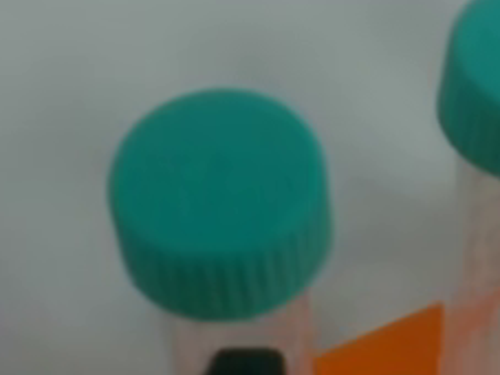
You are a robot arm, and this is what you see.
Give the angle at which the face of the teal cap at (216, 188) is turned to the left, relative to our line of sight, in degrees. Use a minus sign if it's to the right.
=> 4
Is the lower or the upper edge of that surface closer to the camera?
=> Lower.
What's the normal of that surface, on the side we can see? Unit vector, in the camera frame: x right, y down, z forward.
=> [-0.04, -0.48, -0.88]
